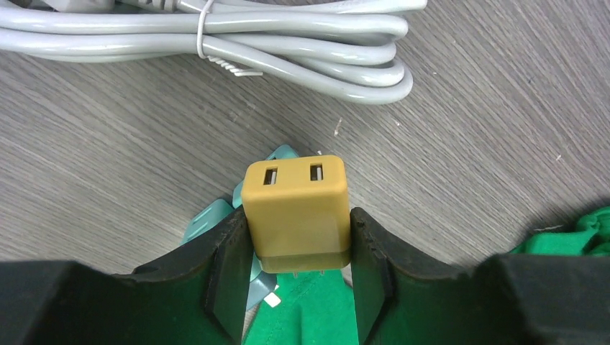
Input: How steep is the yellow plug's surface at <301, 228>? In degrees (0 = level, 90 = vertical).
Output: 19 degrees.
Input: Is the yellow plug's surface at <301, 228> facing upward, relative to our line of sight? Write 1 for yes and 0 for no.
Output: 0
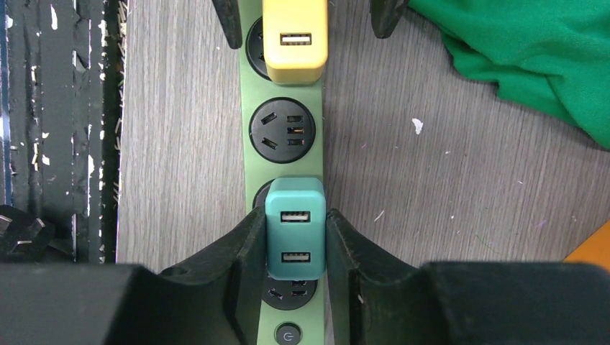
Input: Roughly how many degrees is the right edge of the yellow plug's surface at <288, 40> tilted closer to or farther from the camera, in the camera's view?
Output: 1 degree farther.
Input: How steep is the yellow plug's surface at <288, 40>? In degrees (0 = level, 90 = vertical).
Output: 2 degrees.
